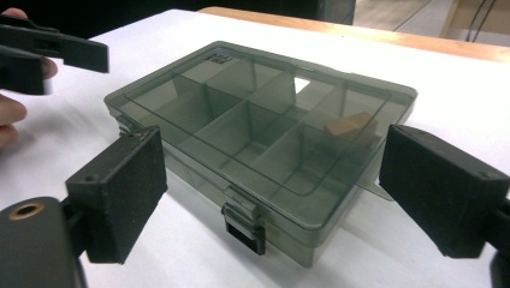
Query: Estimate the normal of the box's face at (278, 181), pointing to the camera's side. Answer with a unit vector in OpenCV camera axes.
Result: x=-0.07, y=-0.77, z=-0.63
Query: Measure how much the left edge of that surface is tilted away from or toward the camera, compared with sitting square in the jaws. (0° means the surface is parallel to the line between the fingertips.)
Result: away by 5 deg
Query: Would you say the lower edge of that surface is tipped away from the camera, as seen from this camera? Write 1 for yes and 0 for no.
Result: 0
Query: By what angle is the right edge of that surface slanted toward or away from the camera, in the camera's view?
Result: toward by 1 deg
